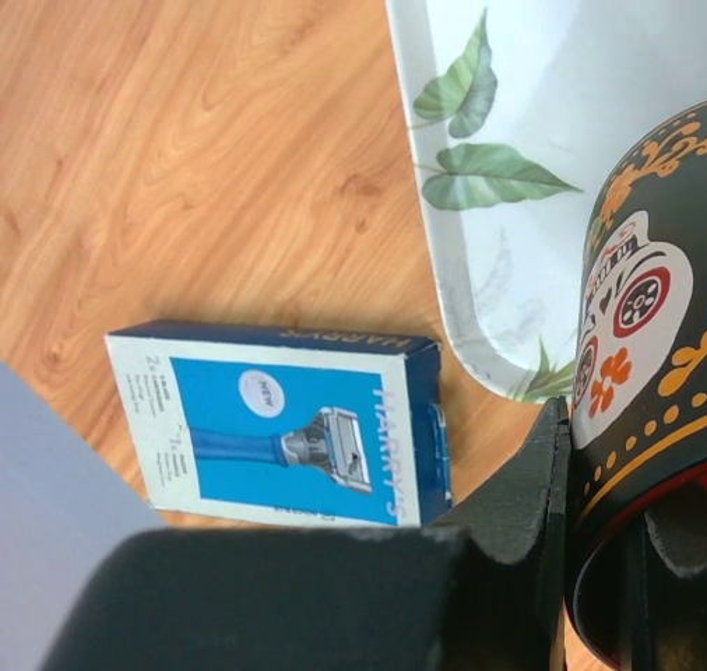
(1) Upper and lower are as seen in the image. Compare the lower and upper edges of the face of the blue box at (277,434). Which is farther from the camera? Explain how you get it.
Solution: Normal (right, down, forward): [-0.55, 0.28, -0.78]
Result: the lower edge
